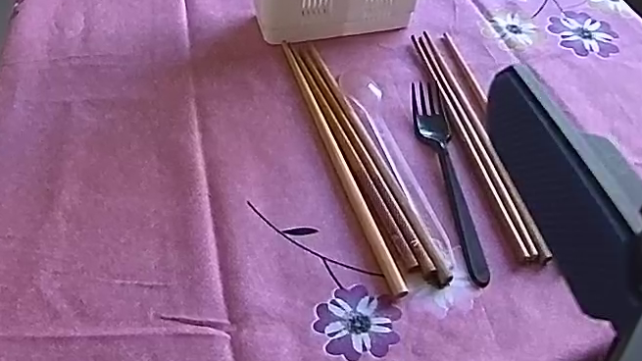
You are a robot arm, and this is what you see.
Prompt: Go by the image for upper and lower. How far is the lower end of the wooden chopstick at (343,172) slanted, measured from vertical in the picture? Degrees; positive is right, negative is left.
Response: 25

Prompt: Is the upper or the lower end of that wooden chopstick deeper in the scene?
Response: The upper end.

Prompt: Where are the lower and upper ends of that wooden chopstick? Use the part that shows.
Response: (400,296) and (285,46)

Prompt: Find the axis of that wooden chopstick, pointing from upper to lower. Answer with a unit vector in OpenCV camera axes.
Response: (0.31, 0.75, -0.58)

